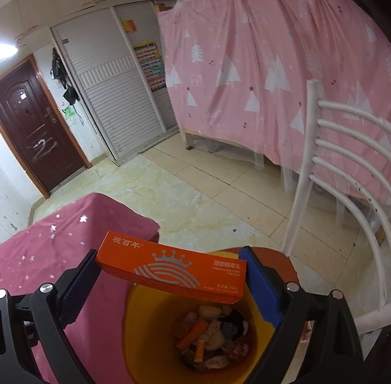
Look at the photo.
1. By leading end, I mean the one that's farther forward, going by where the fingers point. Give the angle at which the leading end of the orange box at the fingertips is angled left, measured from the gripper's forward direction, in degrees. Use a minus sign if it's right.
75
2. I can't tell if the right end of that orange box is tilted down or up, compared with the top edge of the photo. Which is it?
Down.
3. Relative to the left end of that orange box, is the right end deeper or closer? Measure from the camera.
Closer.
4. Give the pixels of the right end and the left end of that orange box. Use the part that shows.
(245, 284) and (99, 248)
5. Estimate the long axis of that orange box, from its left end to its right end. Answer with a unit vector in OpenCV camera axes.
[0.98, 0.17, -0.09]
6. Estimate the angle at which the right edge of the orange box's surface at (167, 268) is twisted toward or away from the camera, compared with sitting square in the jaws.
Toward by 3 degrees.
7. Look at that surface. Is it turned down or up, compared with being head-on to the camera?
Up.
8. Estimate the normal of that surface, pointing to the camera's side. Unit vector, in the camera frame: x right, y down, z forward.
[0.06, -0.73, -0.69]
